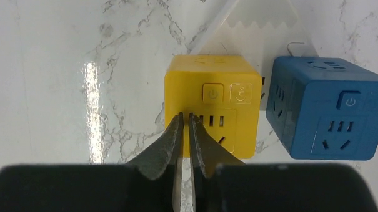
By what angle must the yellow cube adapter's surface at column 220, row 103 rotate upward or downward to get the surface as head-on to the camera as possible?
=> Turn it 18 degrees up.
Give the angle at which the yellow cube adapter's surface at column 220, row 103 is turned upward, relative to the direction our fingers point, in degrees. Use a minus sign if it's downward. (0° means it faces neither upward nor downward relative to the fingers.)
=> 36
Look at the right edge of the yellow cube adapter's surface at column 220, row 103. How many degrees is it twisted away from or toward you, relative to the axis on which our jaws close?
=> 0 degrees.
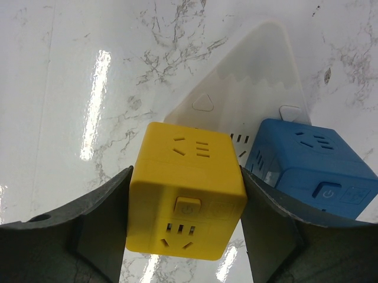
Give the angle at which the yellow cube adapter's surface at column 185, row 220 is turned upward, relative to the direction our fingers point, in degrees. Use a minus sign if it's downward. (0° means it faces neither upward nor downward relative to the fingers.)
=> 25
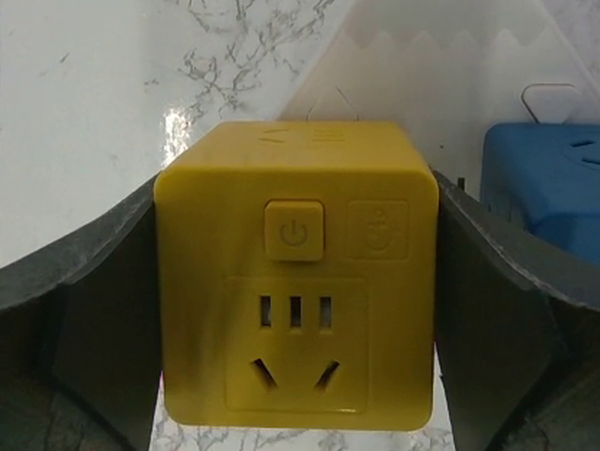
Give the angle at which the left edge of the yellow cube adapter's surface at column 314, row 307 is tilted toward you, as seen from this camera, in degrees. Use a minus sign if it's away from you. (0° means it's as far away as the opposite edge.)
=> -3
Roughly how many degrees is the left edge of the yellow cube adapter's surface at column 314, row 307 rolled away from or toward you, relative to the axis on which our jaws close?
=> 4 degrees away.
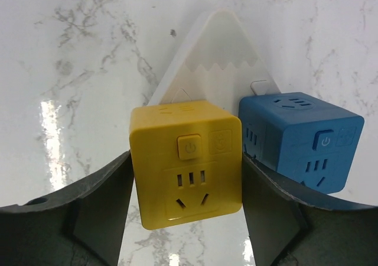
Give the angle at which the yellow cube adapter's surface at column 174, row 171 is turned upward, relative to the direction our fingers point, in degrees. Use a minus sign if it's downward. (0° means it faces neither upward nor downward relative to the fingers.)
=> 37
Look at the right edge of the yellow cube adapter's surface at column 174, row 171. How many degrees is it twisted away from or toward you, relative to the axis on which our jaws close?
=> 12 degrees away.
